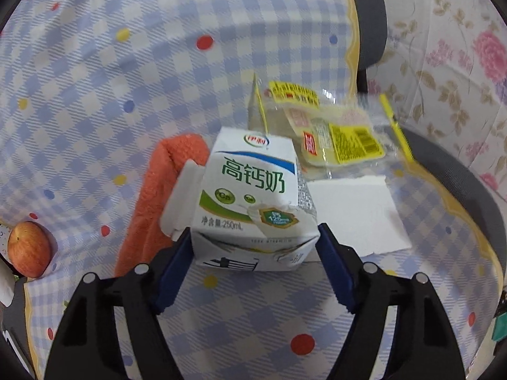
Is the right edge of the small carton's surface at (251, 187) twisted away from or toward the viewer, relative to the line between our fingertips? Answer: Away from the viewer
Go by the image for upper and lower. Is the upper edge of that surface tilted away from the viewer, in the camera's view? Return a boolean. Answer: True
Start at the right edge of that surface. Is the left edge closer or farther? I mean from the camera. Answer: Closer
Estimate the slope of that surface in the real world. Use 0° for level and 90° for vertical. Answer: 15°
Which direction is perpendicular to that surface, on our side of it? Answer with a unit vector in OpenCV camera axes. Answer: (0.25, -0.65, -0.72)
